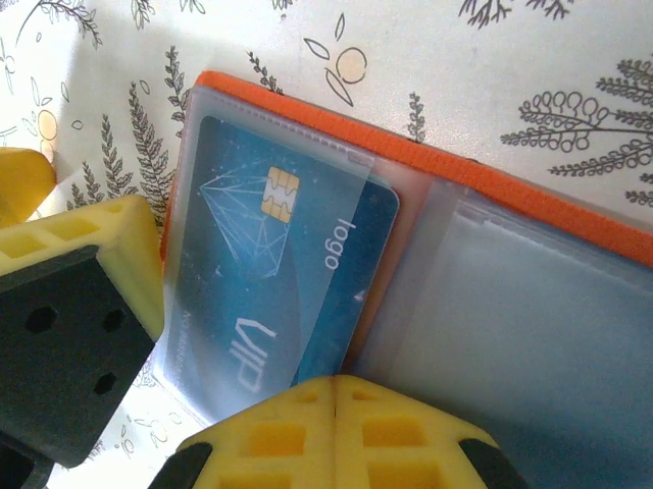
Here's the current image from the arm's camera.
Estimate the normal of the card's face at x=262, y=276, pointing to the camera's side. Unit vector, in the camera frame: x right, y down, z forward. x=-0.50, y=0.21, z=-0.84
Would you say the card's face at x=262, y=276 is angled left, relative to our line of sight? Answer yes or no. yes
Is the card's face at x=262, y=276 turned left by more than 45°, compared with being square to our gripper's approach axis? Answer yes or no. no
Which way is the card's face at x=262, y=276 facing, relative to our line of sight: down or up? down
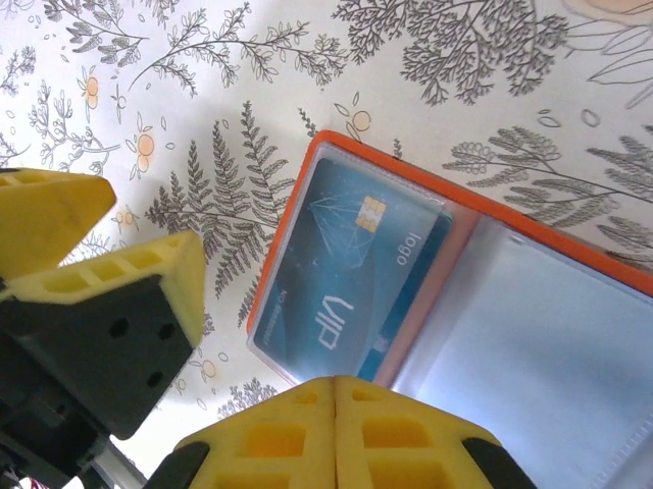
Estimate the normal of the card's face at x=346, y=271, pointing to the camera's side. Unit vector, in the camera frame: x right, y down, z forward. x=-0.55, y=0.08, z=-0.83
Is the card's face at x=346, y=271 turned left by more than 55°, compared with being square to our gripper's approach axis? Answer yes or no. no
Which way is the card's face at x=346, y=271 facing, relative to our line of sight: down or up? down
